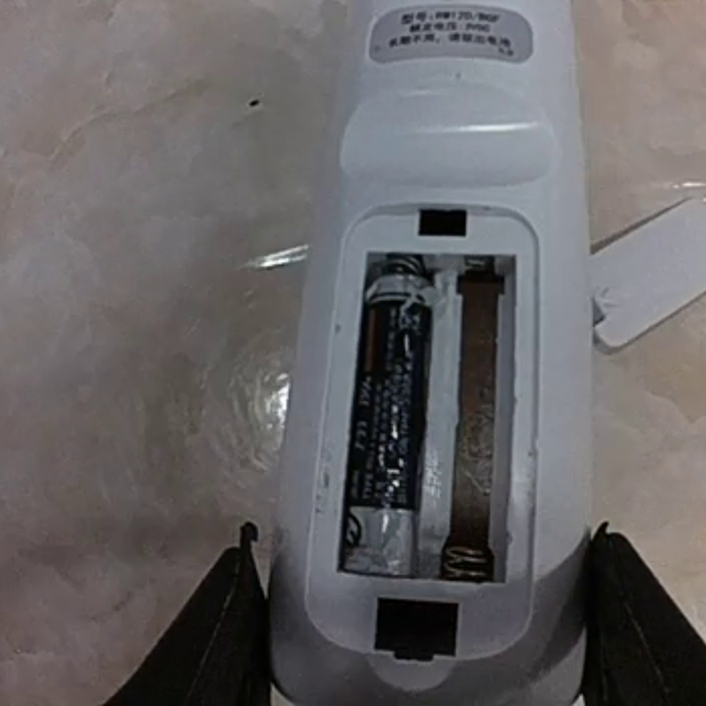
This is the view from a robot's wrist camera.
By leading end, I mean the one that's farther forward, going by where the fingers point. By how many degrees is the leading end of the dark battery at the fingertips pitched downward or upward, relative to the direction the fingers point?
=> up by 38°
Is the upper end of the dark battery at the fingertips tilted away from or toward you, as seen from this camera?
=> away
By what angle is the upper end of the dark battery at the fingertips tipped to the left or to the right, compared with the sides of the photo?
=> right by 6°
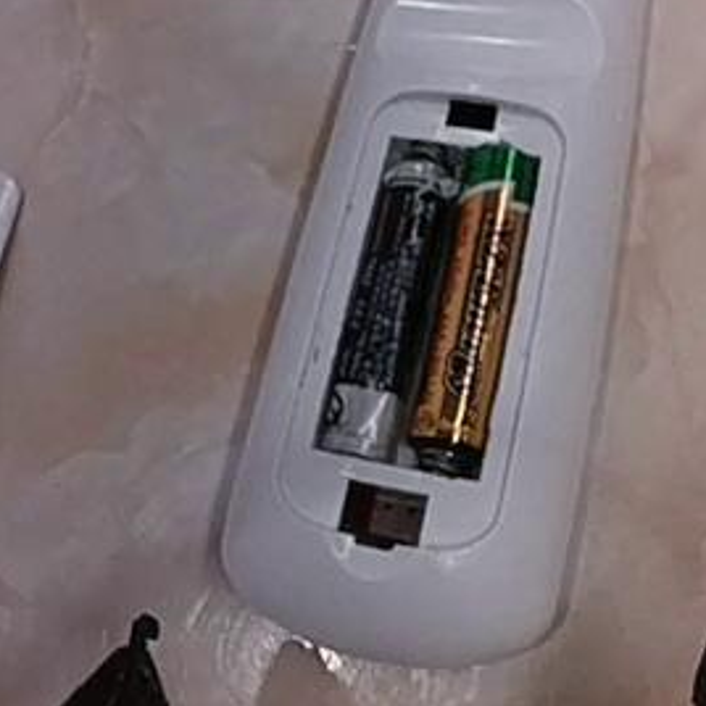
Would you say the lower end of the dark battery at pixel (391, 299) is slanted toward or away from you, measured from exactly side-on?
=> toward
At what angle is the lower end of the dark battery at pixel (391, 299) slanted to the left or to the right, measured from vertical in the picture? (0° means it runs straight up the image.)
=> left by 14°
